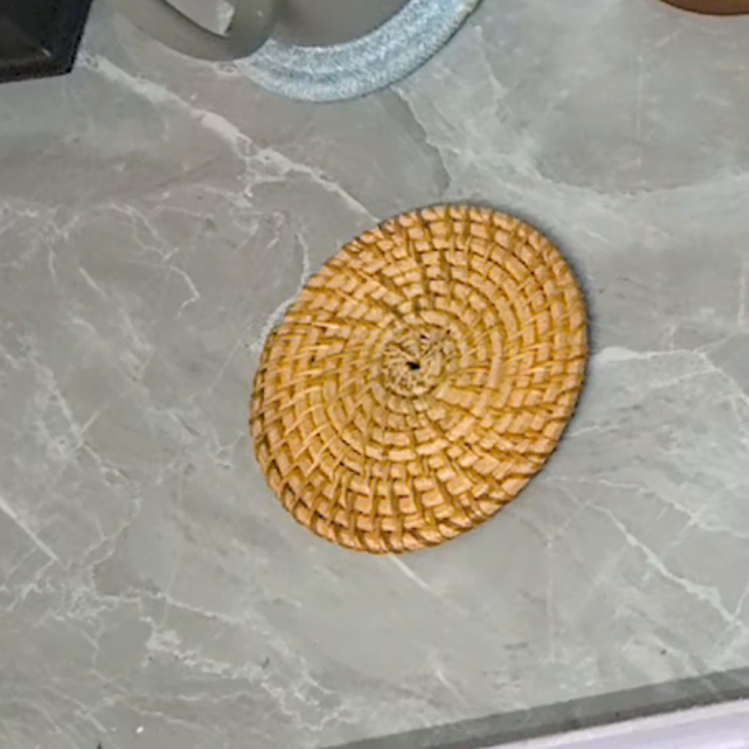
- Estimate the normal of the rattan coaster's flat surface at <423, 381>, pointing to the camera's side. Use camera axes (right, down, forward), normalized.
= x=-0.55, y=-0.38, z=-0.74
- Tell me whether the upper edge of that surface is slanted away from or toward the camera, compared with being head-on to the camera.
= Away
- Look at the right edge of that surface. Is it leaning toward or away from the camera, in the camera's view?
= Toward
